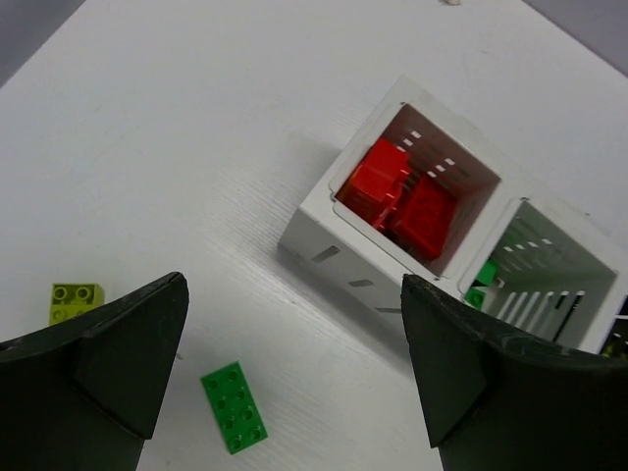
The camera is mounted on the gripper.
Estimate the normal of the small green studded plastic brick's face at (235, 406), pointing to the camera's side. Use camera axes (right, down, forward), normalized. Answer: (0.15, -0.14, -0.98)
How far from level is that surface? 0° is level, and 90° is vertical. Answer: 1°.
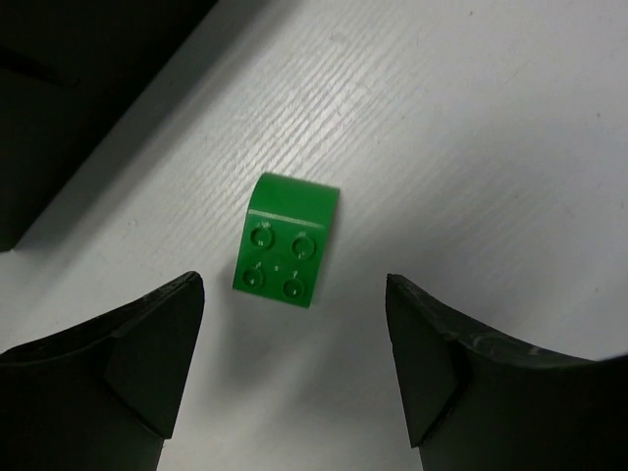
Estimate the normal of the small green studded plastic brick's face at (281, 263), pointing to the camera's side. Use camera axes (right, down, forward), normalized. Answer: (-0.05, 0.14, -0.99)
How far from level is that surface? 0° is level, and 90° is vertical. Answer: 3°.
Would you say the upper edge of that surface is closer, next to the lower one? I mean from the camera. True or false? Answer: True.
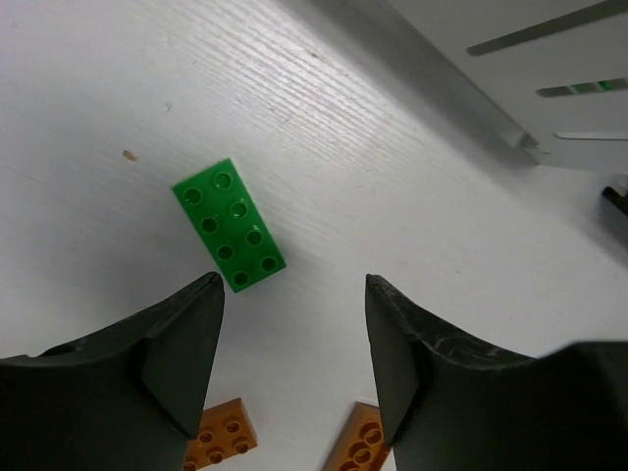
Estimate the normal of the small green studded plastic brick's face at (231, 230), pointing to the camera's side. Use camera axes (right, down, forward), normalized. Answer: (0.28, 0.22, -0.94)
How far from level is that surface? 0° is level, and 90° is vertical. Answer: 4°.
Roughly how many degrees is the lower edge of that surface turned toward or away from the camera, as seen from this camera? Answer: Away by 12°.
